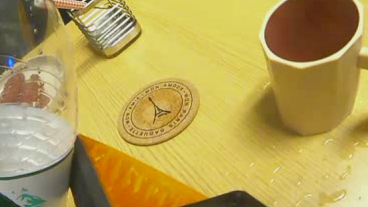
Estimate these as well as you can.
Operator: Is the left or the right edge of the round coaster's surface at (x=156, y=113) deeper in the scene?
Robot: Left.
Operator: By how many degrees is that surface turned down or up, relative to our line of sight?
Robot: Up by 40°.
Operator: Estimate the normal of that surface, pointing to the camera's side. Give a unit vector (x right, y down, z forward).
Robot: [-0.30, -0.62, -0.72]
